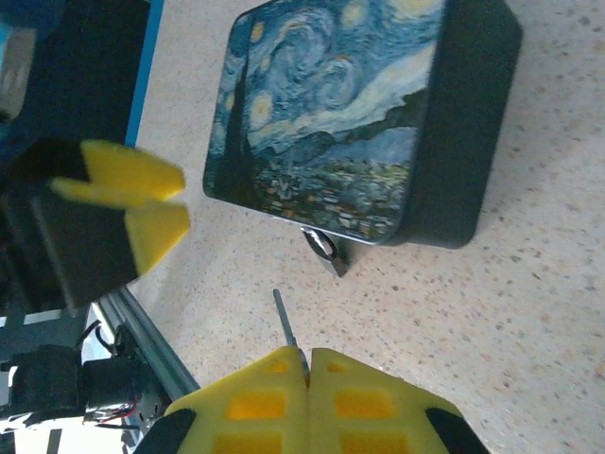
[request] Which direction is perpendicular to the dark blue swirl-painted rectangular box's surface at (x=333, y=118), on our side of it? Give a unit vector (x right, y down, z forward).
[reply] (-0.73, -0.09, -0.67)
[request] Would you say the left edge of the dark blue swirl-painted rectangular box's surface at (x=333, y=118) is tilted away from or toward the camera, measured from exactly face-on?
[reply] Away from the camera
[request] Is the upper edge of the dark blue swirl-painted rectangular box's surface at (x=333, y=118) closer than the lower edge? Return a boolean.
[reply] False
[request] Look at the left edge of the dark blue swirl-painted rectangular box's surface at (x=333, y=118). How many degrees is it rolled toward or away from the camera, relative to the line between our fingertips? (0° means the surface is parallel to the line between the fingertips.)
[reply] 46 degrees away from the camera
